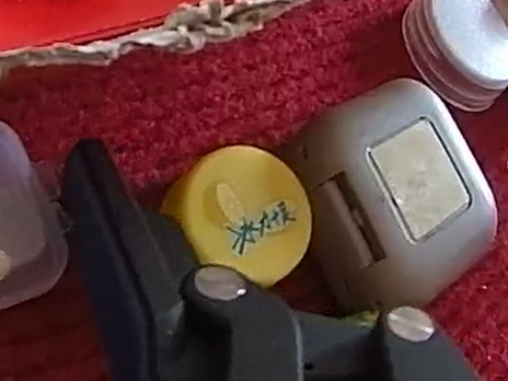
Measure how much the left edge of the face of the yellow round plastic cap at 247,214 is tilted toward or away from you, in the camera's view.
30 degrees toward
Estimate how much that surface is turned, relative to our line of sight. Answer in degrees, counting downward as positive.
-22
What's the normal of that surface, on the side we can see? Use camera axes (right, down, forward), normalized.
x=0.47, y=-0.36, z=-0.80
